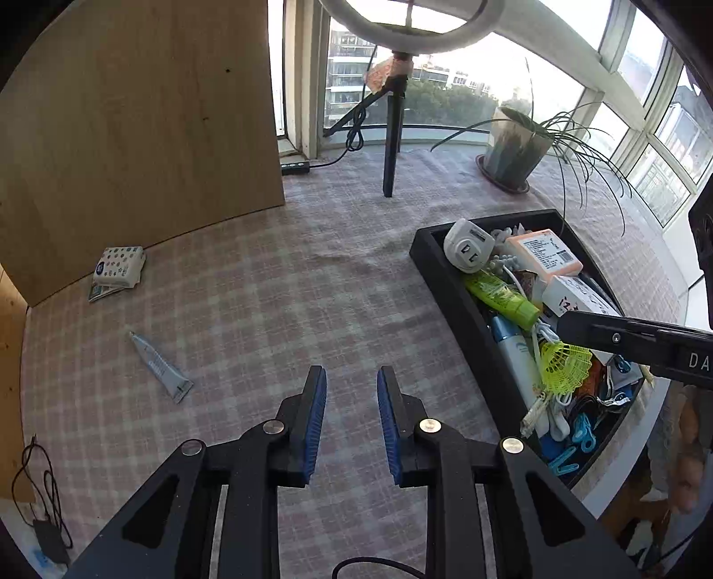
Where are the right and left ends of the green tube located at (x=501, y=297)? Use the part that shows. (x=535, y=322) and (x=465, y=273)
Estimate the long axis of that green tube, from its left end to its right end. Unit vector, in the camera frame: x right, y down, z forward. (0.43, 0.47, -0.77)
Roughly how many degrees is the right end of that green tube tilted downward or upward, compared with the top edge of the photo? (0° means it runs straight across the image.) 35 degrees downward
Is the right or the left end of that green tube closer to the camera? the right end
